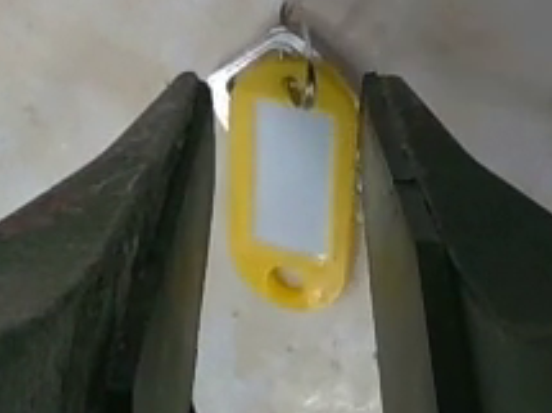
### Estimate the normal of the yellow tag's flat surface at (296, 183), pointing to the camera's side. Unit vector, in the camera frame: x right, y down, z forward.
[-0.36, 0.53, -0.77]

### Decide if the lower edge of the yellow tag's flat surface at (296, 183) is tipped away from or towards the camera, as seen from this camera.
Away from the camera

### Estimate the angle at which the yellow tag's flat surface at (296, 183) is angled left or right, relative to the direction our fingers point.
22 degrees left

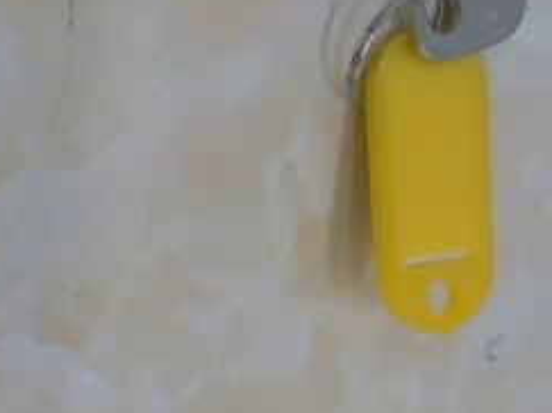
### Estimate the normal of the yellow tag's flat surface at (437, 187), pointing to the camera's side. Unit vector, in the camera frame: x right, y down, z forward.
[0.61, -0.13, -0.78]

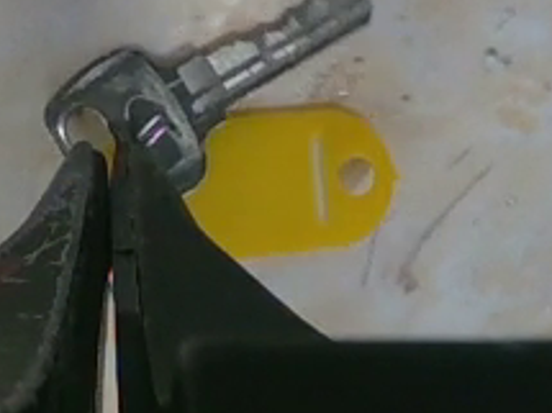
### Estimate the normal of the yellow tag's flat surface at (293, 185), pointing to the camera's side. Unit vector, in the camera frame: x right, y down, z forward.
[0.26, 0.41, -0.87]

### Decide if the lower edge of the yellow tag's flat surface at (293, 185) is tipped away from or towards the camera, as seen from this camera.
Away from the camera

